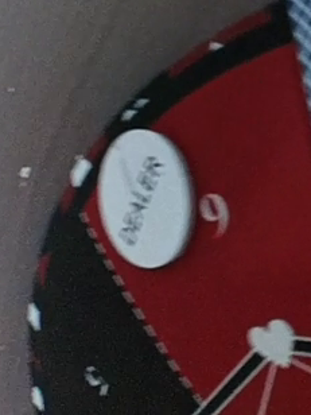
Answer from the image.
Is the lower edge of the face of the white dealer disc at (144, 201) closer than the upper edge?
No

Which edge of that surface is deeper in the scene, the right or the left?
The left edge

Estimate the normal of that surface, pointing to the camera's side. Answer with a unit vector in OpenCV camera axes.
[-0.71, 0.11, -0.69]

